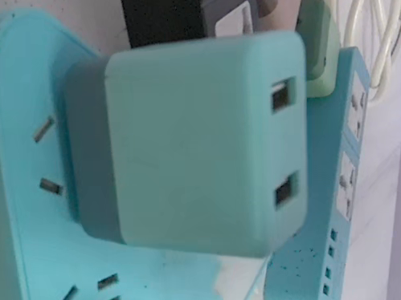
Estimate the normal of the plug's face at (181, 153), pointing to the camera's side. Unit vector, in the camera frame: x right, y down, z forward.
[-0.40, 0.21, -0.89]
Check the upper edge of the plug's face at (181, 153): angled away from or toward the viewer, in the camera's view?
Toward
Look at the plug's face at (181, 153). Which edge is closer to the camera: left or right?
Right
